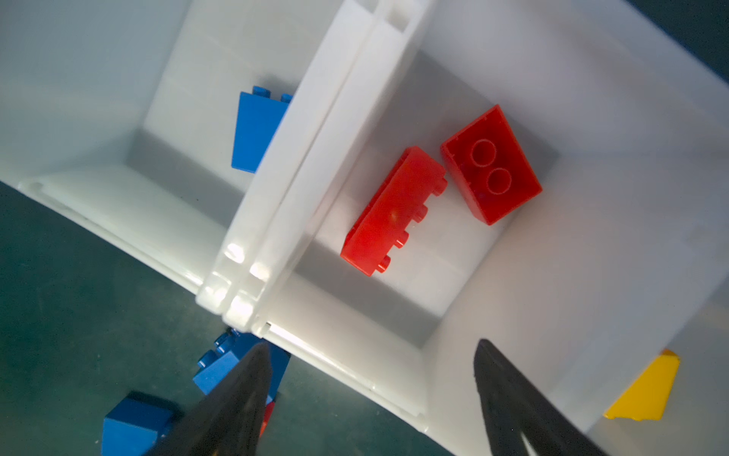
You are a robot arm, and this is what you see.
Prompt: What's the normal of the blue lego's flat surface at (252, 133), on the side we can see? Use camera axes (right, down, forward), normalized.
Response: x=0.23, y=0.29, z=-0.93

